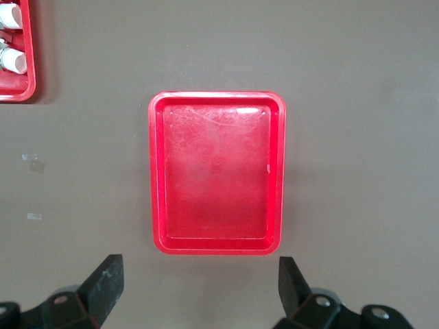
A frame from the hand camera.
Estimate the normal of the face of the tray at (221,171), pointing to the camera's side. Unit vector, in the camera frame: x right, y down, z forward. [-0.03, 0.15, -0.99]
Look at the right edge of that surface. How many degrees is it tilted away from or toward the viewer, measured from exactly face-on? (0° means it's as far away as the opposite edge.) 1° toward
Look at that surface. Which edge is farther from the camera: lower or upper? lower
